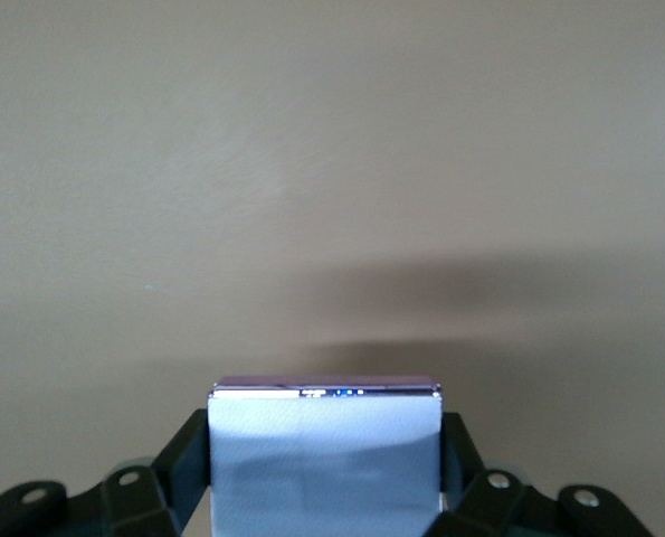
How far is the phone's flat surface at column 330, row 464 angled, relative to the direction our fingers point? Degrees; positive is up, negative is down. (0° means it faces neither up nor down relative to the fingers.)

4

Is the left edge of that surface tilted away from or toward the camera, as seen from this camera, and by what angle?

3 degrees away

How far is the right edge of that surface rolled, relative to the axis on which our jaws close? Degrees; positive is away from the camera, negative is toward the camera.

0

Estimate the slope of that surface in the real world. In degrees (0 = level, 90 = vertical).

3 degrees

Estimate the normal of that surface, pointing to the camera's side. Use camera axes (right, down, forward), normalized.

[-0.05, 0.05, -1.00]

